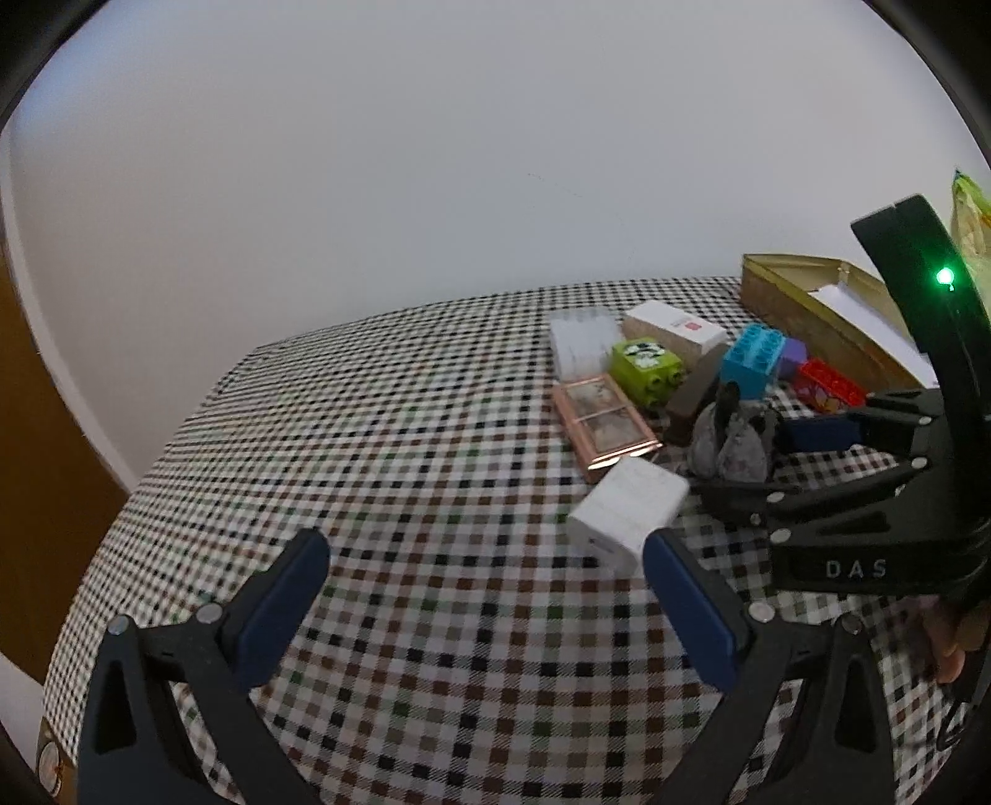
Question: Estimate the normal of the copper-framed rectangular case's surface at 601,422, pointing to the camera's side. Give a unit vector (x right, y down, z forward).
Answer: (-0.20, -0.76, -0.62)

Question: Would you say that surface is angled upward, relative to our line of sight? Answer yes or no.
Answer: Yes.

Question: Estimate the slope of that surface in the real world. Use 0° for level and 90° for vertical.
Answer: 3 degrees.

